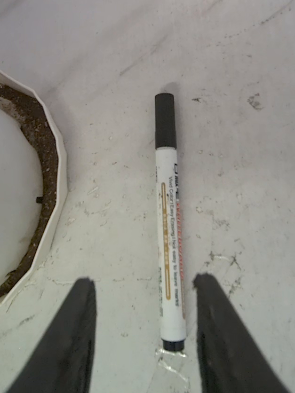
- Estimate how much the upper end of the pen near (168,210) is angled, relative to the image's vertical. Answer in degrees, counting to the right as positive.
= -2
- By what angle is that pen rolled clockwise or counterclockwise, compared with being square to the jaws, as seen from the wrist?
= 1 degree CCW.
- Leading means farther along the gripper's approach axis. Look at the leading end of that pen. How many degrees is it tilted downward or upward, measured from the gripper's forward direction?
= 48 degrees up.
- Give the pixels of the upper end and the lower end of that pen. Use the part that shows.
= (163,93) and (173,353)
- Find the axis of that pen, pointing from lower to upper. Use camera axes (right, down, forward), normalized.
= (-0.03, -1.00, 0.02)
